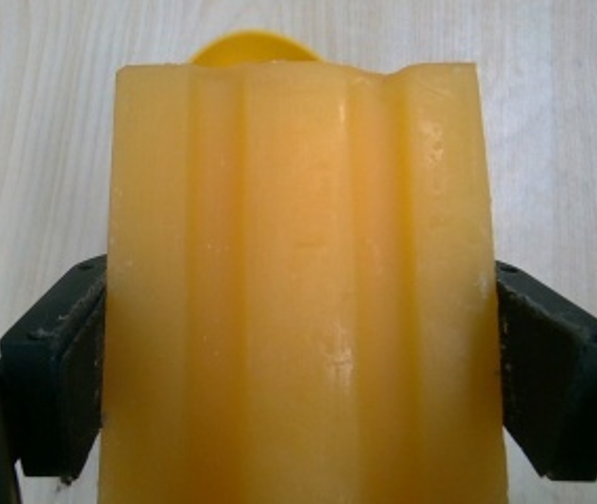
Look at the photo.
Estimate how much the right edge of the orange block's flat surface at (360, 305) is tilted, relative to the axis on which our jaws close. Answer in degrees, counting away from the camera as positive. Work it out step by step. Normal (right, down, forward): [0.18, -0.08, -0.98]
Line between the fingertips: [0.99, 0.00, 0.10]
Result: 4
